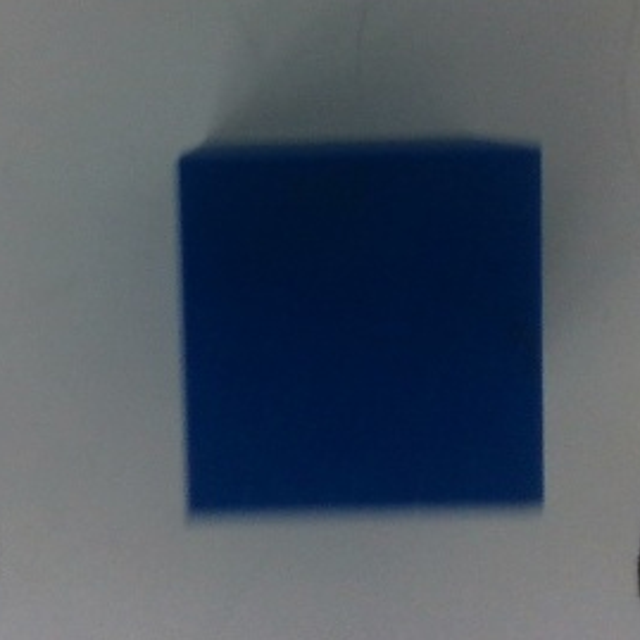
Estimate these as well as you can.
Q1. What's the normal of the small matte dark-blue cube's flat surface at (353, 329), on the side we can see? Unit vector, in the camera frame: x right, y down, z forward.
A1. (0.01, 0.16, -0.99)

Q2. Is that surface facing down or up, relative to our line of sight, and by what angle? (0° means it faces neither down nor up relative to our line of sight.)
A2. 10° down

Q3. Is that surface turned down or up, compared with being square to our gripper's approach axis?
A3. Up

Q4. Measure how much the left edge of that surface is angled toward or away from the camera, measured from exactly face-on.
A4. 2° toward

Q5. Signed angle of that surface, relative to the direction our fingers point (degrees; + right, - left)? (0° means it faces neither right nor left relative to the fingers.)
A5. -3

